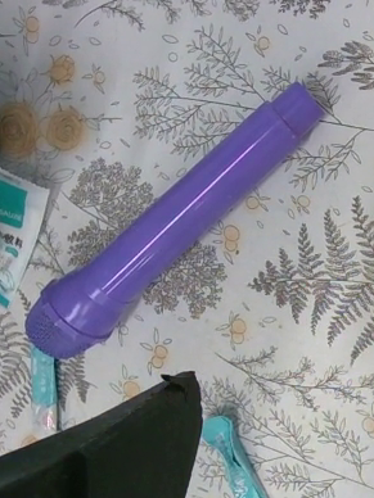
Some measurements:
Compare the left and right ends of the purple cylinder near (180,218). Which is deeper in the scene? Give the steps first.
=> Ends: left (39,348); right (312,97)
Axis, right to left (right, down, forward): (-0.69, 0.65, 0.33)
Result: left
